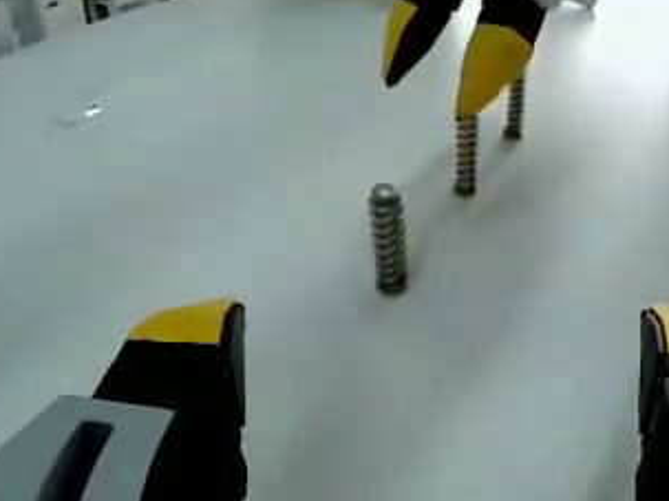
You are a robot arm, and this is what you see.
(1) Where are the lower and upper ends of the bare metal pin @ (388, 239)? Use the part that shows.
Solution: (392, 294) and (385, 183)
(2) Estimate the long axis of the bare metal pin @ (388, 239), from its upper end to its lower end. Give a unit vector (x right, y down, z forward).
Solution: [0.11, 0.75, 0.65]
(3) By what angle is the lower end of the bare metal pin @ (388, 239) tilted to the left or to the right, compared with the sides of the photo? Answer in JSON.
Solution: {"direction": "right", "degrees": 4}
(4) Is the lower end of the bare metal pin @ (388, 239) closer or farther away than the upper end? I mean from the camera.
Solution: Farther away.
